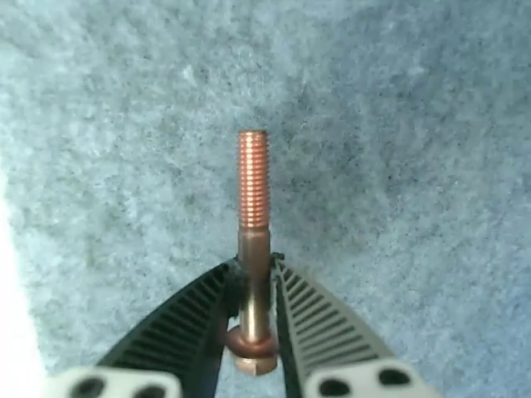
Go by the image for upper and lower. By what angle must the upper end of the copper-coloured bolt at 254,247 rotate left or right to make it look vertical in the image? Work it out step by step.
Ends: upper 253,130; lower 255,375
Result: turn it right by 1°

